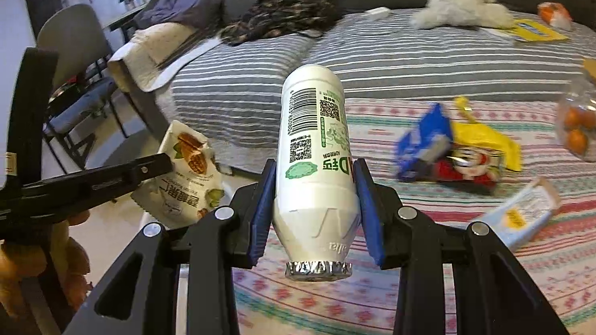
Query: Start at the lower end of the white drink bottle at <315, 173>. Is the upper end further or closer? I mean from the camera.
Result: further
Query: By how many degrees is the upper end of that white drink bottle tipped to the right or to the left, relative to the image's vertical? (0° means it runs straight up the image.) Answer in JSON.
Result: {"direction": "left", "degrees": 3}
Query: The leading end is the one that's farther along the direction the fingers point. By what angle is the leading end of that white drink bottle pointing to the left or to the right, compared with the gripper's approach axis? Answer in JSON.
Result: {"direction": "left", "degrees": 3}
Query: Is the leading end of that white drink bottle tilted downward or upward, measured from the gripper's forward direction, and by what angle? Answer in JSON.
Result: {"direction": "up", "degrees": 33}
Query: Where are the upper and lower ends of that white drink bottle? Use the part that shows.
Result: <310, 64> and <321, 281>
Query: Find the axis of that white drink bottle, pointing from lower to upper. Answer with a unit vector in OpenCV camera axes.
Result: x=0.00, y=-0.88, z=0.47
